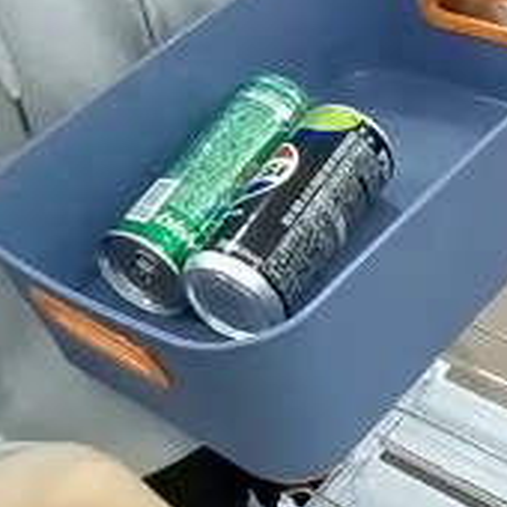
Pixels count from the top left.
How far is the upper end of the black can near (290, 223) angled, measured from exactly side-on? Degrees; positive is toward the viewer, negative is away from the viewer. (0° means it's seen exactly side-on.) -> -34
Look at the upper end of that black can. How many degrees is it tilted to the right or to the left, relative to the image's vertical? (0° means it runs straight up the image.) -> Right by 37 degrees
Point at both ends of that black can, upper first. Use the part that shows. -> (369, 120) and (213, 327)
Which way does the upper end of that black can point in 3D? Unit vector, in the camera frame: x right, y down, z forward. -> x=0.51, y=-0.69, z=0.51
